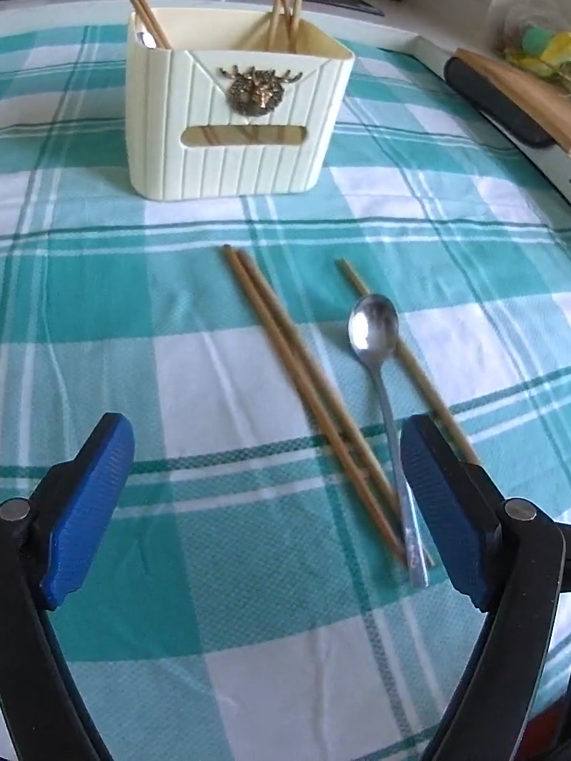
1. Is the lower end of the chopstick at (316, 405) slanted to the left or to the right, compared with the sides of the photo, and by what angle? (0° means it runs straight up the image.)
29 degrees right
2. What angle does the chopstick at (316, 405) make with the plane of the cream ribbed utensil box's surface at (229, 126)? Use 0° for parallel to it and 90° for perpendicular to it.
83 degrees
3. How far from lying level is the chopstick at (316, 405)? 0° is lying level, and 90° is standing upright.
1 degree
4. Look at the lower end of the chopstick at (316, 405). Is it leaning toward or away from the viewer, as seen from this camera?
Toward
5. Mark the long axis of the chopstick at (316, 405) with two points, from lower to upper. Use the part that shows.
(405, 565) and (227, 243)
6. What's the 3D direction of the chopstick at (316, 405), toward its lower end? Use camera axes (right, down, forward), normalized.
(0.43, 0.82, -0.37)
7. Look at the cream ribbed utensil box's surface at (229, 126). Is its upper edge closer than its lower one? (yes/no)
Yes
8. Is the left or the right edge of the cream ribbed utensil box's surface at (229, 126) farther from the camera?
Right
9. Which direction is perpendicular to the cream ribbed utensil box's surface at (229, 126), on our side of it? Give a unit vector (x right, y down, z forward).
(0.32, 0.86, -0.40)
